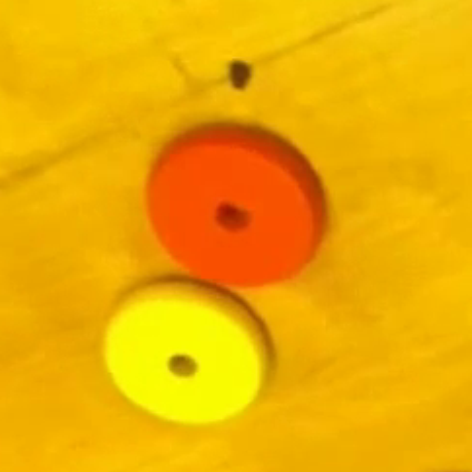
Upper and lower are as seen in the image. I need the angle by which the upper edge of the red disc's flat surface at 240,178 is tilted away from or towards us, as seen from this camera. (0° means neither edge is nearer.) Towards by 26°.
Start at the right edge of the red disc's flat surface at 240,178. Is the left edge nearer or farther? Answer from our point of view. Farther.
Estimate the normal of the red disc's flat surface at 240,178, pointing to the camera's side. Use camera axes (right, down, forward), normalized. x=-0.14, y=0.47, z=-0.87
